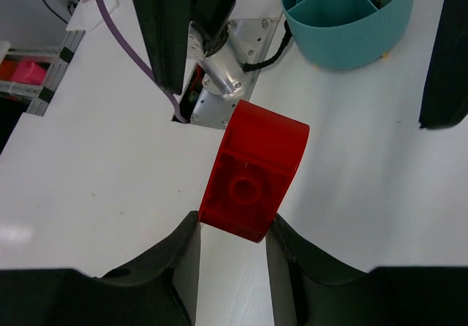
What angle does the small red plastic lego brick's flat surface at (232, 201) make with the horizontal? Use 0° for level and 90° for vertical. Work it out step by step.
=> Normal (right, down, forward): [-0.20, 0.39, -0.90]
Up: [-0.41, -0.35, -0.84]
Result: 45°
